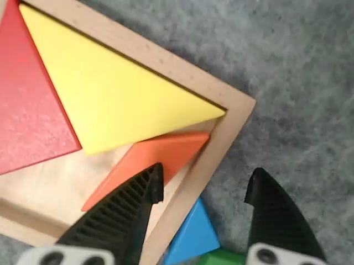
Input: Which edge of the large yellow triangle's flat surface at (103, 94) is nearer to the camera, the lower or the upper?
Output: Upper.
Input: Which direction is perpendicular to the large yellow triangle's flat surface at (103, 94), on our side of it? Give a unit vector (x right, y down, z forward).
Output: (0.08, 0.31, -0.95)
